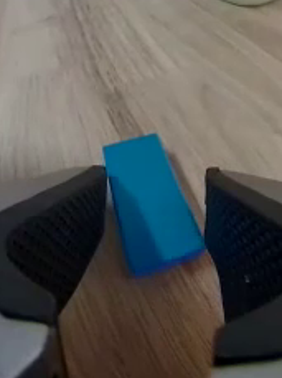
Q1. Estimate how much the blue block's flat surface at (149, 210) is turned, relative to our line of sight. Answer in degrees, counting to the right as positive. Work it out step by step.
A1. Normal (right, down, forward): (-0.05, -0.43, -0.90)
Result: -2

